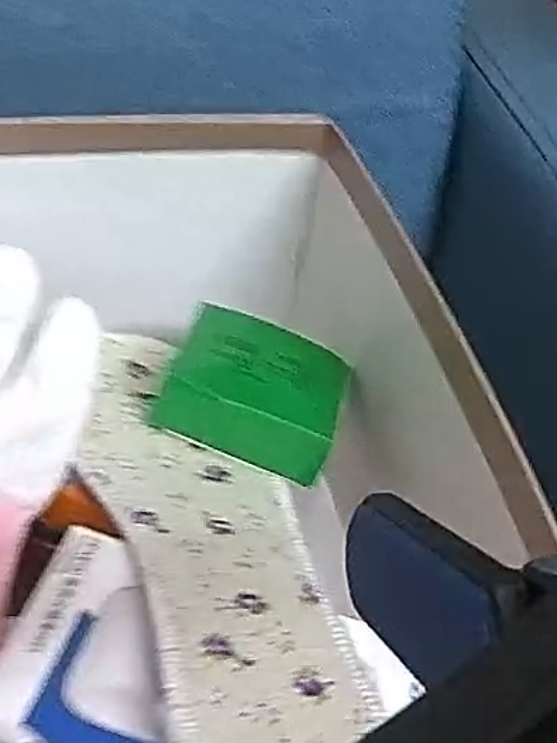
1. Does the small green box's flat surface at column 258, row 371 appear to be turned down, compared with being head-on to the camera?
no
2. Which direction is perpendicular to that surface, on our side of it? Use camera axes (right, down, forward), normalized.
x=0.32, y=-0.79, z=-0.52
